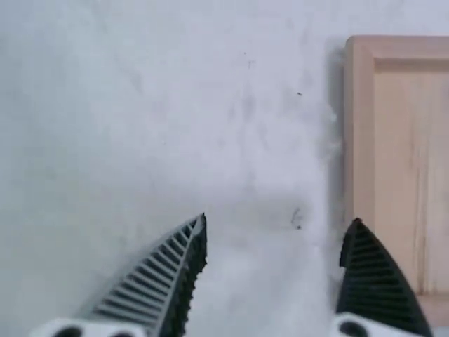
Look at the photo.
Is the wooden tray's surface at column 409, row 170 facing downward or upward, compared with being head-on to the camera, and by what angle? 2 deg up
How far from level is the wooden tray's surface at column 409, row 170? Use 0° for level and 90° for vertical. 1 deg
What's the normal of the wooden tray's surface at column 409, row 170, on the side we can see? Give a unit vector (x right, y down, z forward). (0.02, -0.03, -1.00)
